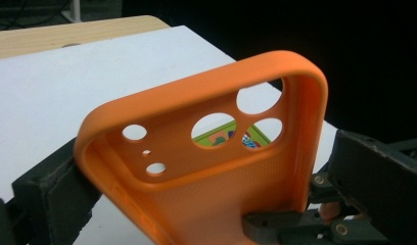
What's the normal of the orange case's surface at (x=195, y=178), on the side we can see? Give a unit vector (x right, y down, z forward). (0.19, 0.56, -0.81)
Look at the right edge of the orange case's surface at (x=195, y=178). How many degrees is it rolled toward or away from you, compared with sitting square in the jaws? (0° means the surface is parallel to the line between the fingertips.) 9 deg away
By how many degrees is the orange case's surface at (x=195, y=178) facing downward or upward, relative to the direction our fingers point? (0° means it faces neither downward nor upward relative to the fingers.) 17 deg down
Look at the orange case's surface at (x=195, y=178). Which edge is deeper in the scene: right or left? Right
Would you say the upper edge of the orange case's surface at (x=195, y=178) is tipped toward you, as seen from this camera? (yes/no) Yes
